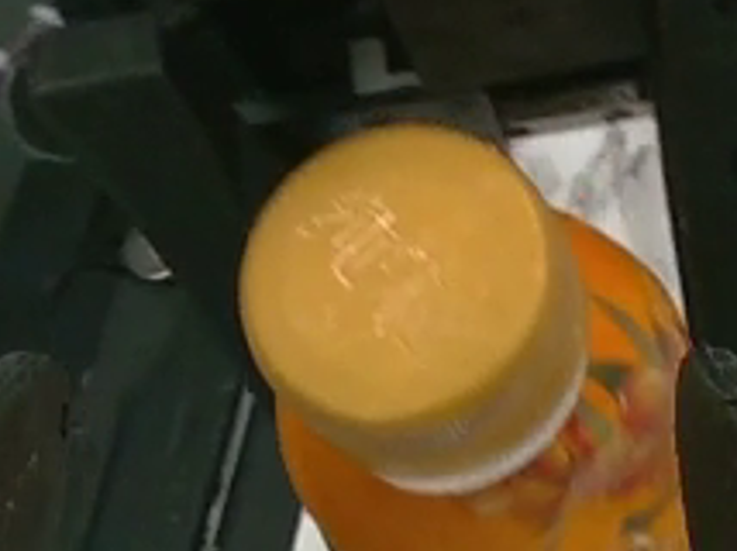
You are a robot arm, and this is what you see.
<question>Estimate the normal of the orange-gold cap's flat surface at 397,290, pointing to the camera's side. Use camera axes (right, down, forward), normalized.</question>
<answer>x=-0.28, y=-0.44, z=-0.85</answer>
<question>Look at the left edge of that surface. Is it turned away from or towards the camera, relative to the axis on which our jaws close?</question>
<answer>Away.</answer>
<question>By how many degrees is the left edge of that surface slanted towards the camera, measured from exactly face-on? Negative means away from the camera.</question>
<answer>-17</answer>
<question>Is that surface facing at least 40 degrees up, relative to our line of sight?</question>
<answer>No.</answer>
